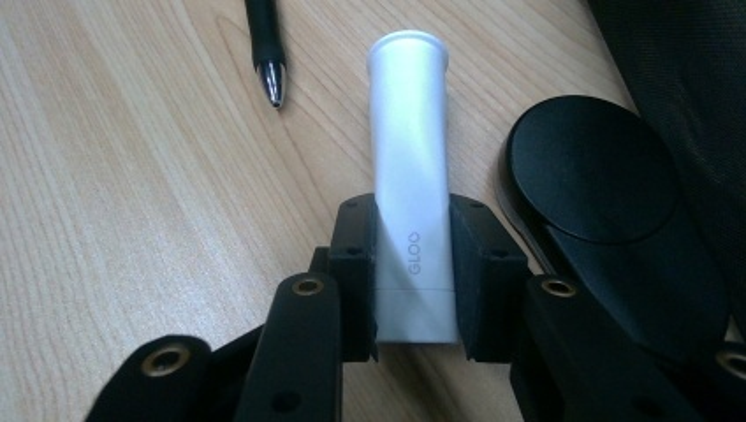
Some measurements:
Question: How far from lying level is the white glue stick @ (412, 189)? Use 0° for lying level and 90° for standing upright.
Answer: 13 degrees.

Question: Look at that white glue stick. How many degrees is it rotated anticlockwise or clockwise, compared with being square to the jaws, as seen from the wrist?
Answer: 1 degree anticlockwise.

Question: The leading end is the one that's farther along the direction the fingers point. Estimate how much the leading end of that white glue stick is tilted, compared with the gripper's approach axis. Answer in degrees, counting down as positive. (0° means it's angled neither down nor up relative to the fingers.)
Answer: -61

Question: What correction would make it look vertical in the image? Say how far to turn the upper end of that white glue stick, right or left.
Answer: Turn it 2 degrees right.

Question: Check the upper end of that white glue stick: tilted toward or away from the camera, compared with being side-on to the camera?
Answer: Away from the camera.

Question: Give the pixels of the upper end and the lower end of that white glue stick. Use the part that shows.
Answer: (407, 30) and (416, 342)

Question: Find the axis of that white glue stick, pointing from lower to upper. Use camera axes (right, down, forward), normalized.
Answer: (-0.01, -0.98, 0.19)

